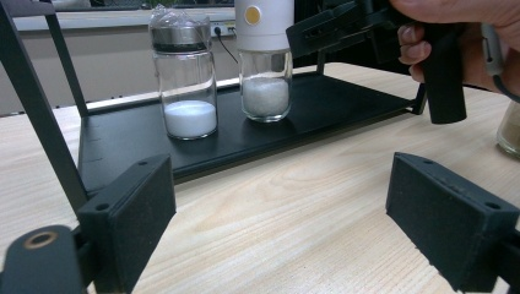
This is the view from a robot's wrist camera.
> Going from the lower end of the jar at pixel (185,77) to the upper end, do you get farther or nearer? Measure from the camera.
nearer
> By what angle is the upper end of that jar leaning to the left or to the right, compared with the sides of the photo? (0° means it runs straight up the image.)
6° left
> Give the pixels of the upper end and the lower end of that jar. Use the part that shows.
(177,9) and (191,139)
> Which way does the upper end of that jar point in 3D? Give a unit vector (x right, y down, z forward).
(0.02, -0.88, -0.47)
